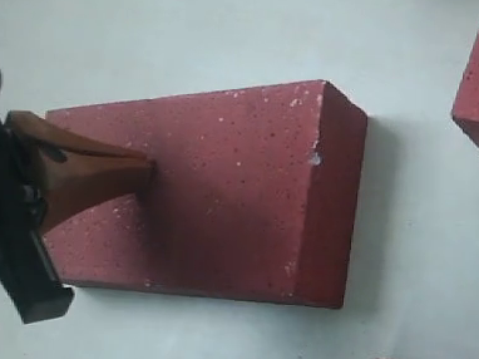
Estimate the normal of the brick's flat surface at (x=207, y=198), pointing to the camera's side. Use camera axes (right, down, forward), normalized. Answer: [-0.65, -0.26, -0.71]
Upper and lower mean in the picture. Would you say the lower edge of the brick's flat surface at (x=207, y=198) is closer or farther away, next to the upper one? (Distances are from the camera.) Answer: Closer.
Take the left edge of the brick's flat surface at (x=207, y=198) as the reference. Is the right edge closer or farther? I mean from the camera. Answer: Closer.
